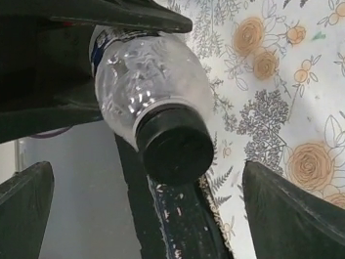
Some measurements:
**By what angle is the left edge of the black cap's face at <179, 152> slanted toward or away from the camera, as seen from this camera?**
toward the camera by 8°

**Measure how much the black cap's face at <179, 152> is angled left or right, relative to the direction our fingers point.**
right by 4°

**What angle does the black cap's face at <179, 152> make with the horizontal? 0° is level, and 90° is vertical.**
67°

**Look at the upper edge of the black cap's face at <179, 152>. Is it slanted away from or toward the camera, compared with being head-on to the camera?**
toward the camera

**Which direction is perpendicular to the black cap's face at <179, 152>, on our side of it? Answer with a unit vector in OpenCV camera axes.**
x=0.10, y=0.44, z=-0.89

